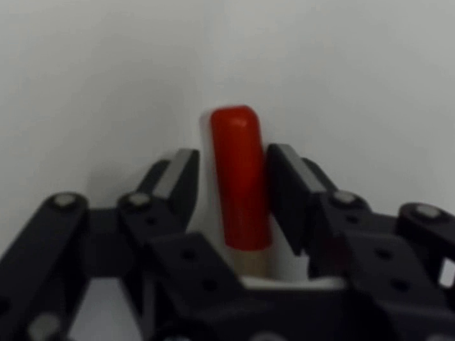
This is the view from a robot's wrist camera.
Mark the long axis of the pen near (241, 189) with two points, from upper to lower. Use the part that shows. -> (231, 106) and (252, 278)
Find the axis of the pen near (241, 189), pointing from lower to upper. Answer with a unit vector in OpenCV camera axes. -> x=-0.11, y=-0.98, z=-0.19
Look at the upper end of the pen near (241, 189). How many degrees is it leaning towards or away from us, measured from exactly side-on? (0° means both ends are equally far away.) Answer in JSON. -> {"direction": "towards", "degrees": 14}
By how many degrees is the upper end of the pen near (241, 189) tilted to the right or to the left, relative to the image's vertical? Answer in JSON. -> {"direction": "left", "degrees": 7}
